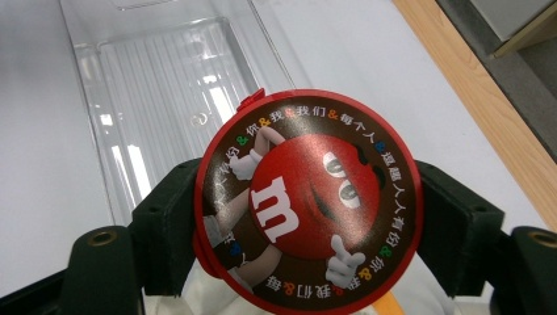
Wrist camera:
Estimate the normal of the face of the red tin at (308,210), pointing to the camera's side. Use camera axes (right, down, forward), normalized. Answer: [0.00, -0.11, -0.99]
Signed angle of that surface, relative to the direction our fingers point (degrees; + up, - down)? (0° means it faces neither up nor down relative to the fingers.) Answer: 25
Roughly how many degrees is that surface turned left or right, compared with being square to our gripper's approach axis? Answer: 0 degrees.
